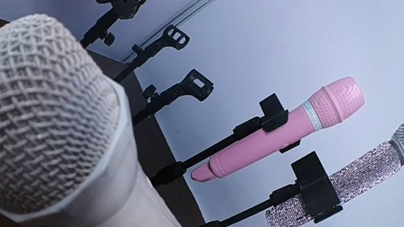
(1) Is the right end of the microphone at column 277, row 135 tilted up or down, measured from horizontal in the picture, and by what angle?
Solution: 29° up
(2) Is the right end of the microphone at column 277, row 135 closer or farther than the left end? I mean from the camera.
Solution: Closer
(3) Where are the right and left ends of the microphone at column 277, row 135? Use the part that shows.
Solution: column 359, row 87 and column 193, row 180
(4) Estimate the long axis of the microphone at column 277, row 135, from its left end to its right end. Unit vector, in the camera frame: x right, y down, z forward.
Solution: x=0.78, y=-0.51, z=-0.35
